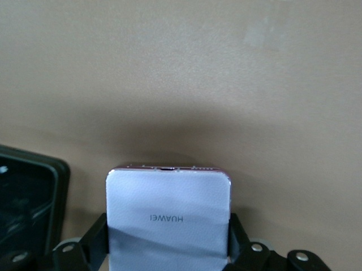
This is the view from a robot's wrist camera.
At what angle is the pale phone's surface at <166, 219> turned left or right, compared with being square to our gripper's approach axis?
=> left by 1°
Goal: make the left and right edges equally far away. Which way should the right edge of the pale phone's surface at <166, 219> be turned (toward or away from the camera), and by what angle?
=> turn it away from the camera by 6°
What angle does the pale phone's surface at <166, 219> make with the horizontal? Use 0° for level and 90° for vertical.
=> 7°
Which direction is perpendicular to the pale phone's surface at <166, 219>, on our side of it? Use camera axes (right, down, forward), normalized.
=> x=-0.03, y=0.06, z=-1.00
